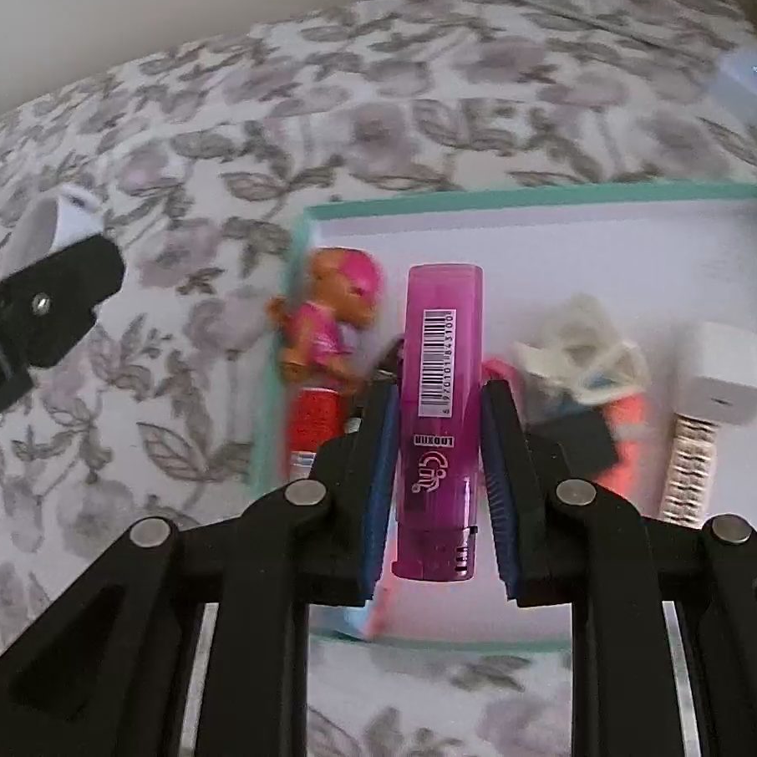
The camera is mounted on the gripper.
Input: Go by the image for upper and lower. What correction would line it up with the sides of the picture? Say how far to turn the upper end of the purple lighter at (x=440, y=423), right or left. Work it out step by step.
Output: Ends: upper (x=445, y=263); lower (x=433, y=581)
Result: turn it left by 2°
